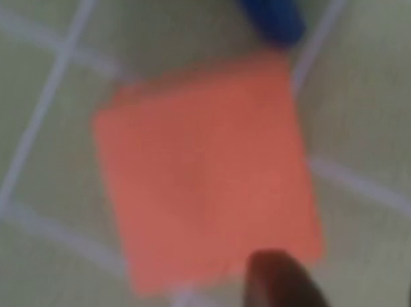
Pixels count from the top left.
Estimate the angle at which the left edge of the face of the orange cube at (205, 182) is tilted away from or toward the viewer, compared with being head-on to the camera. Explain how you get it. Normal (right, down, forward): (-0.02, 0.17, -0.98)
Result: 1 degree away from the viewer
